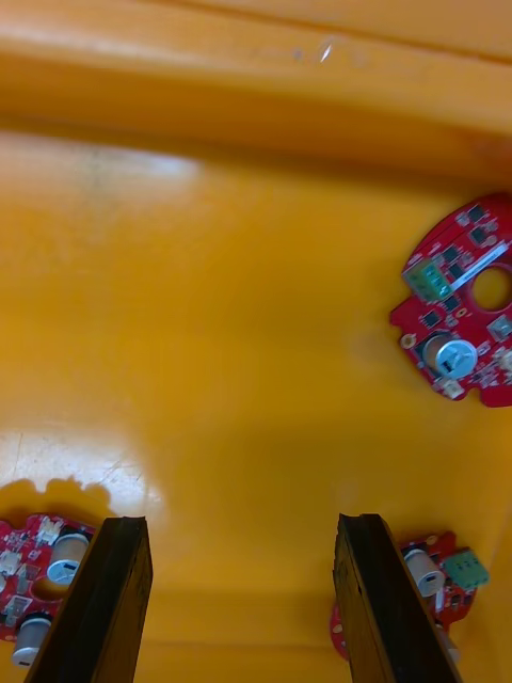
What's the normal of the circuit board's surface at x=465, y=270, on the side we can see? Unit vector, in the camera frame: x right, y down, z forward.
[-0.01, 0.18, -0.98]

